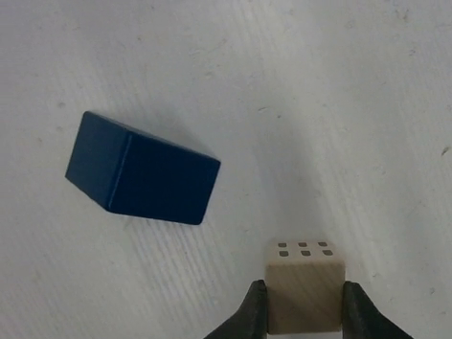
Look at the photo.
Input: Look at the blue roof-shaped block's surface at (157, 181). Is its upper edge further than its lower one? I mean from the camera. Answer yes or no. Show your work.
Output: Normal (right, down, forward): [0.59, 0.24, -0.77]
Result: No
